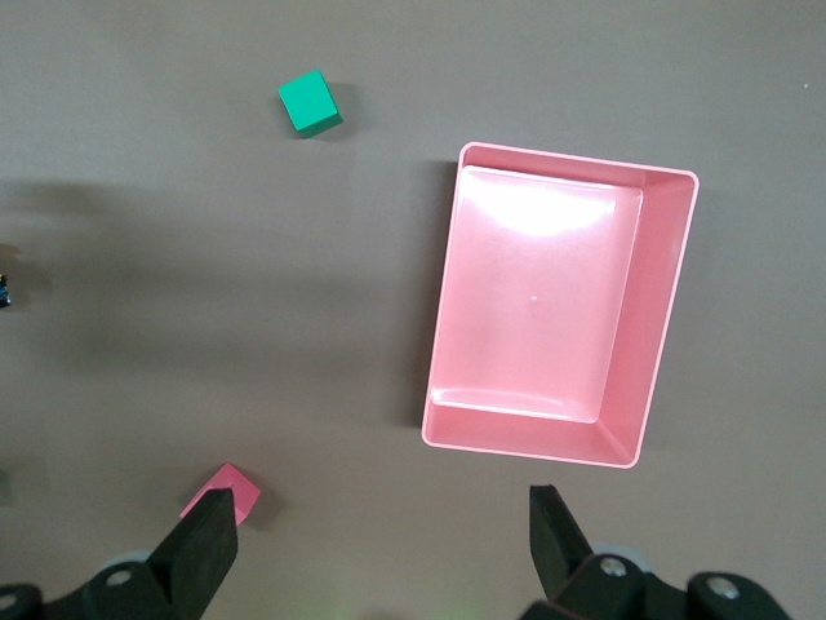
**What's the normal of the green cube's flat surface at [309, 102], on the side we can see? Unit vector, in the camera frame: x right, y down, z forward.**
x=-0.03, y=0.20, z=-0.98

